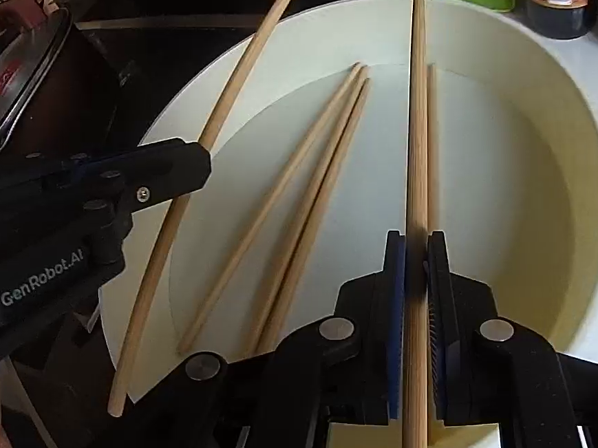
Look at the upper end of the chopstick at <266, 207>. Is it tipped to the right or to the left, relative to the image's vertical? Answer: right
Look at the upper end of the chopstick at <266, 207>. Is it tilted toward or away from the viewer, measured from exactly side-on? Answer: away
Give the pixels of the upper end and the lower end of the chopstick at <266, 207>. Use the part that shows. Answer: <361, 64> and <181, 355>
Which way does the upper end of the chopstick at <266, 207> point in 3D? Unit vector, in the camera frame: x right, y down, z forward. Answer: [0.50, -0.84, 0.19]
